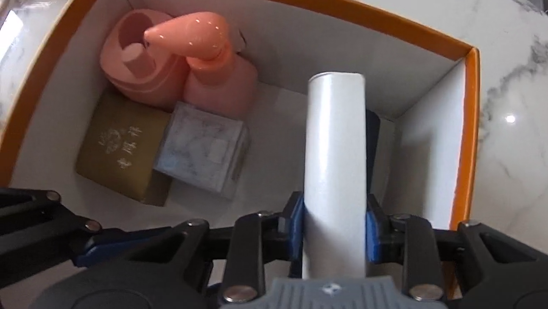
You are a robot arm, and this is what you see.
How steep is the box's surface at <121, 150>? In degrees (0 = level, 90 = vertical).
1°
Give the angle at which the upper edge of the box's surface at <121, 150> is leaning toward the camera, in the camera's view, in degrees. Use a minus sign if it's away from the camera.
-14
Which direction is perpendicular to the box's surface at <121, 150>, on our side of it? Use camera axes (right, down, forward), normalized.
(0.01, -0.20, -0.98)
